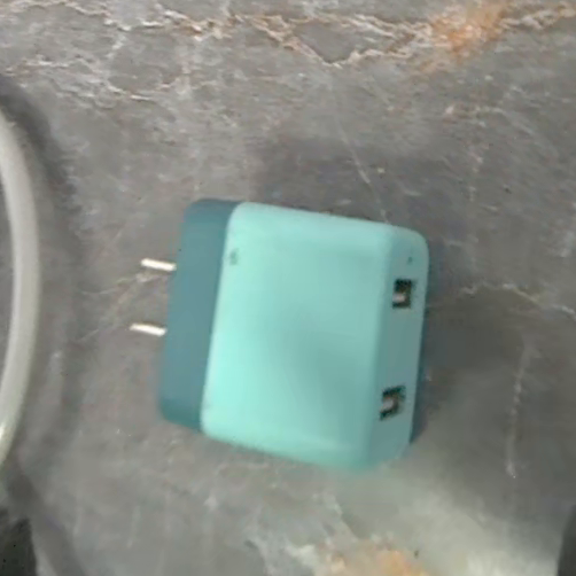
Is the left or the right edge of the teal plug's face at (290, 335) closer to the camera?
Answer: right
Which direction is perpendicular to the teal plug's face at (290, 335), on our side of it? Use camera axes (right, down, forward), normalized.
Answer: x=-0.45, y=-0.03, z=-0.89
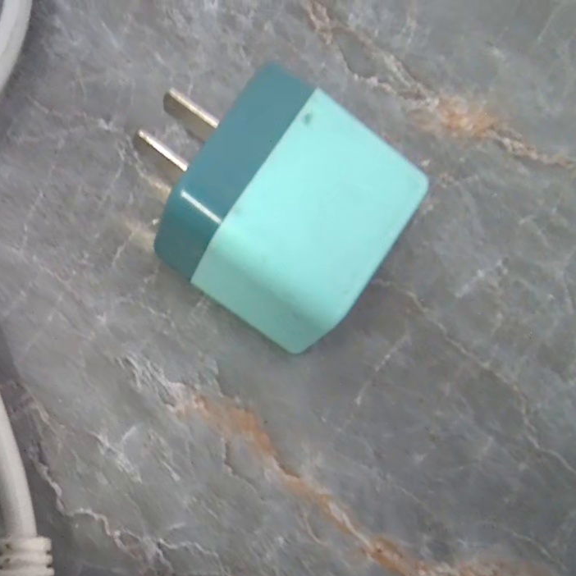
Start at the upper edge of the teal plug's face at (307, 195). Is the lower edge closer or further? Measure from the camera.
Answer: closer
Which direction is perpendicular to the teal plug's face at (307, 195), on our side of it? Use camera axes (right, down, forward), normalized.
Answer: x=0.38, y=-0.37, z=-0.85
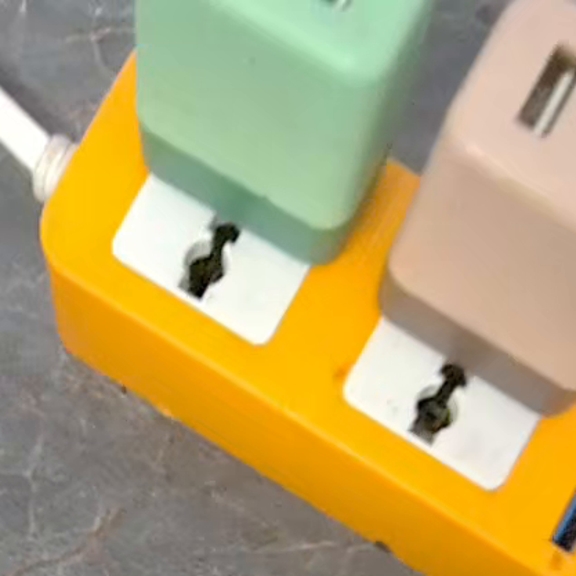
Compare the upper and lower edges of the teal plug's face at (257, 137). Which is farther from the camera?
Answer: lower
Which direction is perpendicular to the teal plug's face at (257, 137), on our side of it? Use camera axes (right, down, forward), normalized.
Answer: x=-0.46, y=0.75, z=-0.47
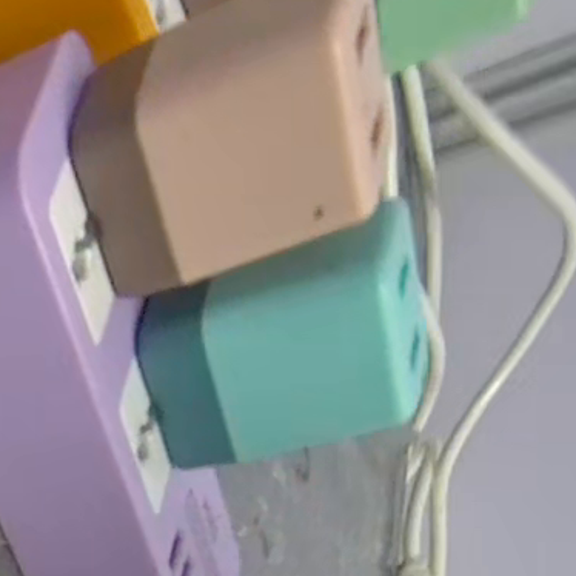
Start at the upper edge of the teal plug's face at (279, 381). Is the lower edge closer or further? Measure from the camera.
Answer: further
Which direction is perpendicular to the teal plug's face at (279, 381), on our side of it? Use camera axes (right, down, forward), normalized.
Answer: x=-0.08, y=0.59, z=-0.80
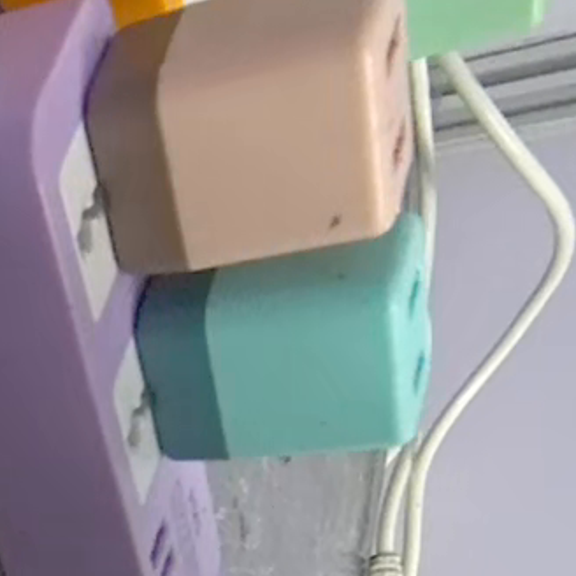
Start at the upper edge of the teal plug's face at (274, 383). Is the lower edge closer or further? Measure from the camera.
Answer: further
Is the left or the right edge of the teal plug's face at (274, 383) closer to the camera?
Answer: right
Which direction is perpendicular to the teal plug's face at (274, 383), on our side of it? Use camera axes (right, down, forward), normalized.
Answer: x=-0.15, y=0.59, z=-0.80
